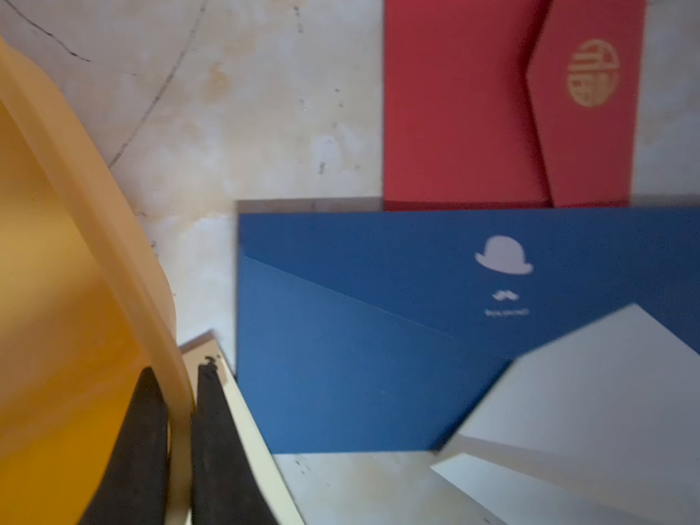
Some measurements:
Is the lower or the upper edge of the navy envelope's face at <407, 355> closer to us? Upper
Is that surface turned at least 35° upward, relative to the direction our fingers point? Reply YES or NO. NO
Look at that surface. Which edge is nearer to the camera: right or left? Left
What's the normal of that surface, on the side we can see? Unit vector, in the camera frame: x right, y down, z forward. x=0.39, y=0.33, z=-0.86
